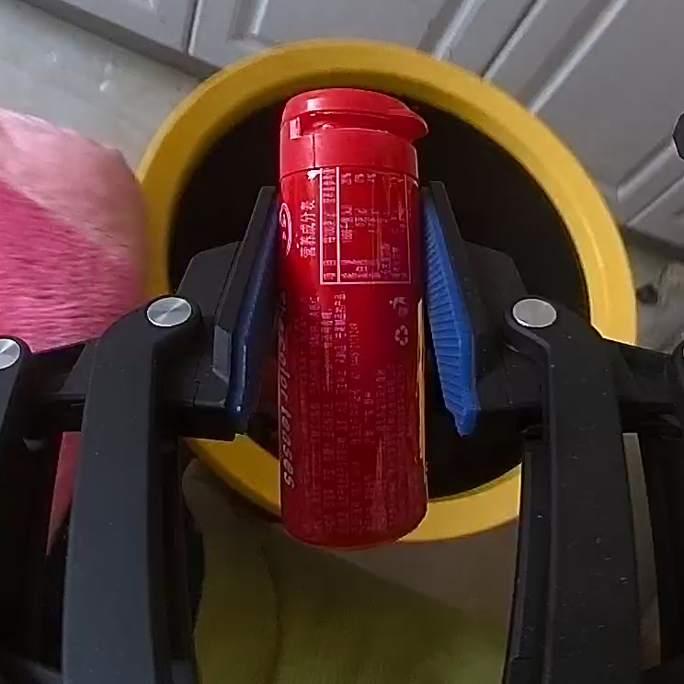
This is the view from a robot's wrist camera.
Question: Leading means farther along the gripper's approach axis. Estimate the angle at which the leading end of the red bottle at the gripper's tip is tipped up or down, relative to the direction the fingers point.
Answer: Up by 52 deg.

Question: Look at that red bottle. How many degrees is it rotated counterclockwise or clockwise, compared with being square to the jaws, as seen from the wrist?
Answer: Clockwise by 2 deg.

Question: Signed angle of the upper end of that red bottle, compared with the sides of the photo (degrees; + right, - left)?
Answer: 1

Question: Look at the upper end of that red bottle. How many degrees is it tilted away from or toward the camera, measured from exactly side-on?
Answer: Toward by 2 deg.

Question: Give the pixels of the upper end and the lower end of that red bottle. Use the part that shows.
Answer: <355, 88> and <345, 546>

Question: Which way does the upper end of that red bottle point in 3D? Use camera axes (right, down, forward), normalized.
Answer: [0.02, -1.00, -0.07]

